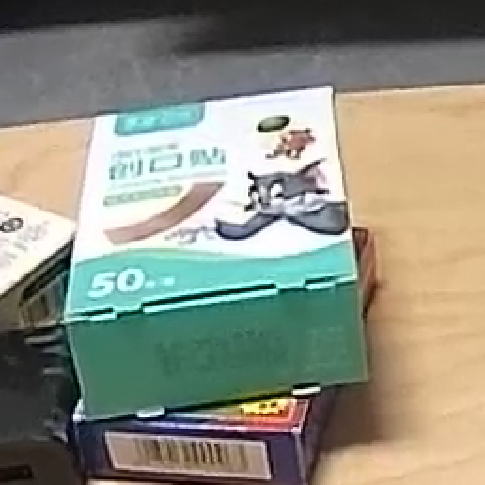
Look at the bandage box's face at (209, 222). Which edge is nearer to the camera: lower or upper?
the lower edge
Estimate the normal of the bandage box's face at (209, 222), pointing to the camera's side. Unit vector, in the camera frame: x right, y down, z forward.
[-0.13, -0.84, -0.52]
